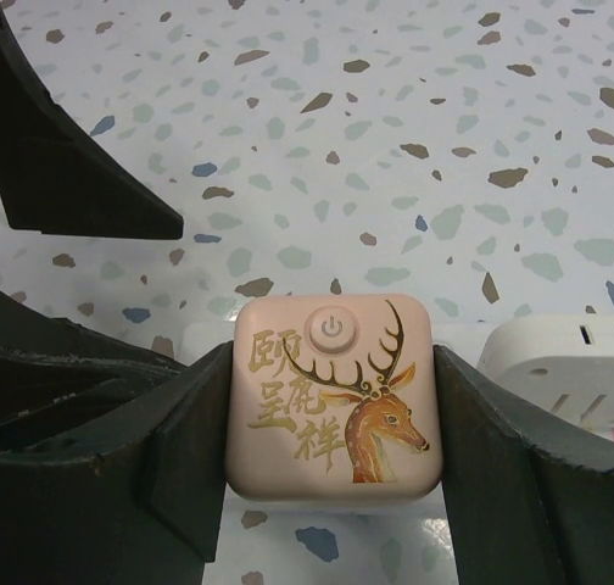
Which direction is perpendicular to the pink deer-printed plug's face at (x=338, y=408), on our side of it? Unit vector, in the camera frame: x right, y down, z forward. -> [-0.07, -0.46, -0.88]
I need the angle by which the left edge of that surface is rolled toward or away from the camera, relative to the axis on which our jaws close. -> away by 1 degree
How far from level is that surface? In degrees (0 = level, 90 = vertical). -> 3 degrees
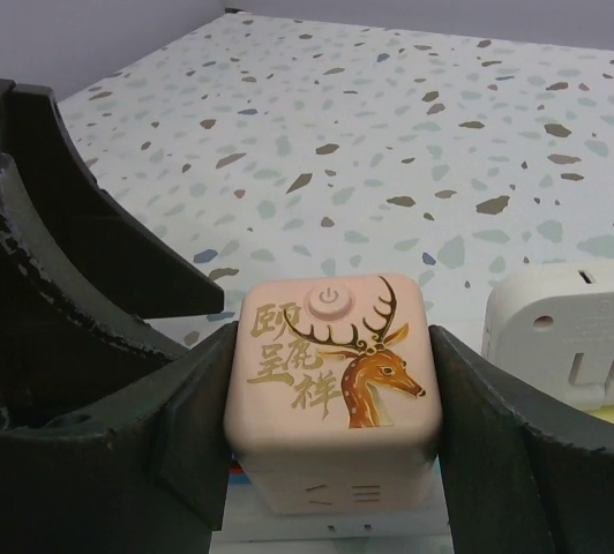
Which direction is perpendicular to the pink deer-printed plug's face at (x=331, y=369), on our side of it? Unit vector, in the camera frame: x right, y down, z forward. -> [-0.10, -0.61, -0.79]
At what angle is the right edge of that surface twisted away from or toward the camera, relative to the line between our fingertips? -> toward by 2 degrees
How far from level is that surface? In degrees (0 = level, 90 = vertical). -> 5 degrees
